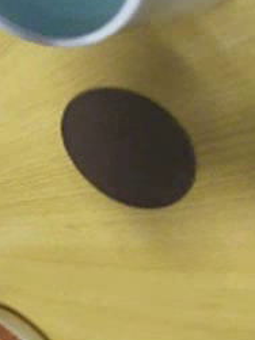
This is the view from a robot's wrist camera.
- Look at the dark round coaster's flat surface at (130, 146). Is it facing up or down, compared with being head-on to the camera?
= down
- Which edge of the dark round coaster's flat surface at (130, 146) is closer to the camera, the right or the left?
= the right edge
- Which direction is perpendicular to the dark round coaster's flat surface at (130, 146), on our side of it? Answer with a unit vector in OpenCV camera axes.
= x=-0.54, y=0.47, z=-0.70
